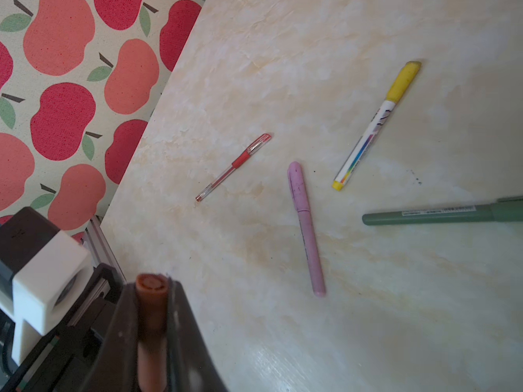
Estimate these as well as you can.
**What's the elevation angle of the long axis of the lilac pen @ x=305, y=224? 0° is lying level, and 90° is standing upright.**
2 degrees

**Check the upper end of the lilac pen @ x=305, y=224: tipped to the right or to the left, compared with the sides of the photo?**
to the left

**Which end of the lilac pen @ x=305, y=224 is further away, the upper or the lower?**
the upper end

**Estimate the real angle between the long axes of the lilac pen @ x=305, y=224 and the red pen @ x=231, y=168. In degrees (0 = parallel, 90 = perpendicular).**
67 degrees

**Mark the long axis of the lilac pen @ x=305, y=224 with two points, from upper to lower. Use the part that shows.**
x=292, y=161 and x=321, y=296

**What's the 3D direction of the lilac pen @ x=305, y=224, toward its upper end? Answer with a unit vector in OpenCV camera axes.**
x=-0.11, y=-0.94, z=0.31

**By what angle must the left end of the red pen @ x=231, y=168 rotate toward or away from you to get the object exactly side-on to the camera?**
turn it 20 degrees toward me

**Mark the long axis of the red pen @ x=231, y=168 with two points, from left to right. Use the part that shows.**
x=196, y=201 and x=268, y=133

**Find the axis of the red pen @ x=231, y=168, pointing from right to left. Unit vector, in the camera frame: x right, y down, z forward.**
x=-0.73, y=0.61, z=0.31

